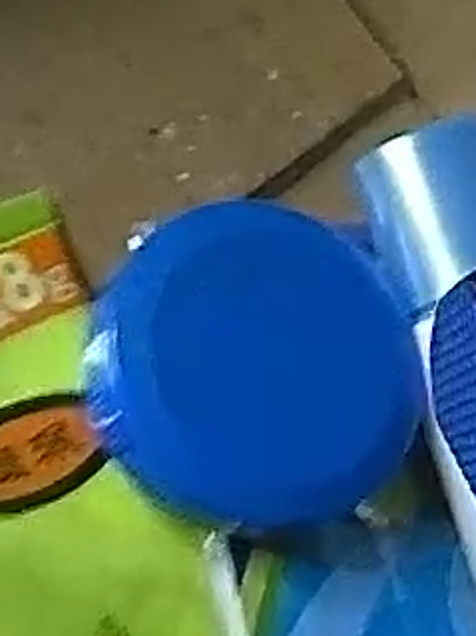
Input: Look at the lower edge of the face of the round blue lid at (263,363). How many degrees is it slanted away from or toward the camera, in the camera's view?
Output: 16° toward the camera
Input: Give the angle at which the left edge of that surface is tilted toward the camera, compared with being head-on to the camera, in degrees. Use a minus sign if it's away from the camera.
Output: 22
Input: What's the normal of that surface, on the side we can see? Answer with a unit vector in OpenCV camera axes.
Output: [0.35, -0.29, -0.89]
